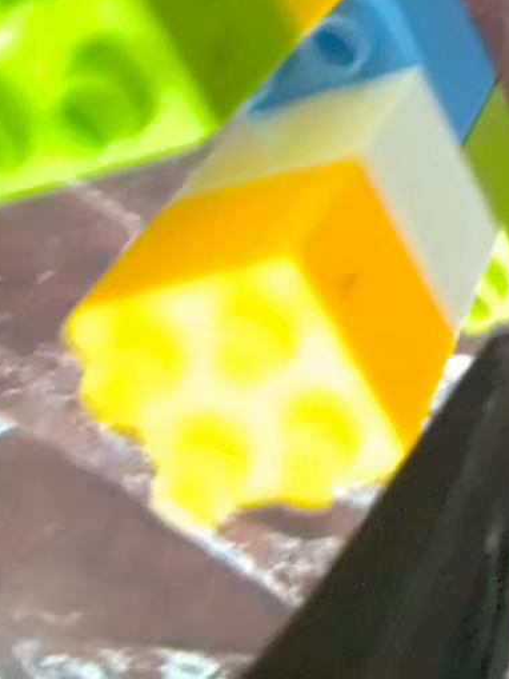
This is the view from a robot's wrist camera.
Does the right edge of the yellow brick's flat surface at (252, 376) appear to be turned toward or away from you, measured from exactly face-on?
toward me
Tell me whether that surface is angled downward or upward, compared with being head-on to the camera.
downward
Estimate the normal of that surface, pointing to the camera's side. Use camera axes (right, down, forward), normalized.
x=-0.45, y=0.64, z=-0.62
